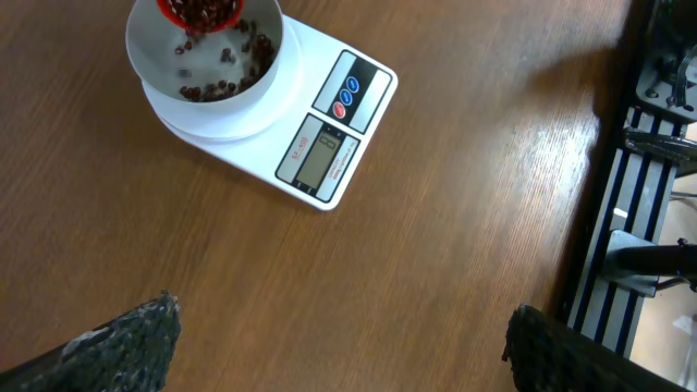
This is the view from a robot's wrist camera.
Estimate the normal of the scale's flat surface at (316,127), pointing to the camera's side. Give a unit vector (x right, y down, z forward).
(0.13, -0.13, -0.98)
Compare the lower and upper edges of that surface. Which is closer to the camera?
The lower edge
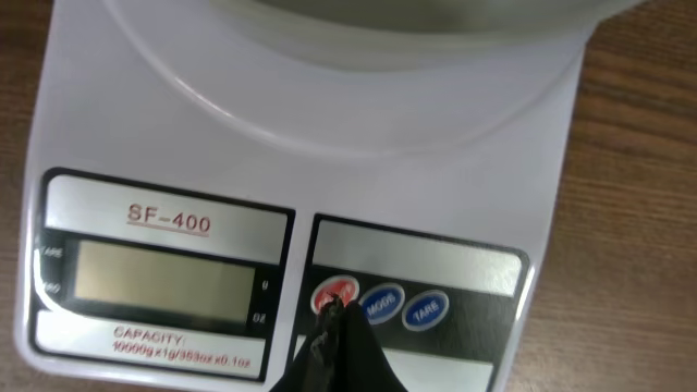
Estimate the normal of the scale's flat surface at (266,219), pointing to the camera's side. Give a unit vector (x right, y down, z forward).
(0.08, 0.12, -0.99)
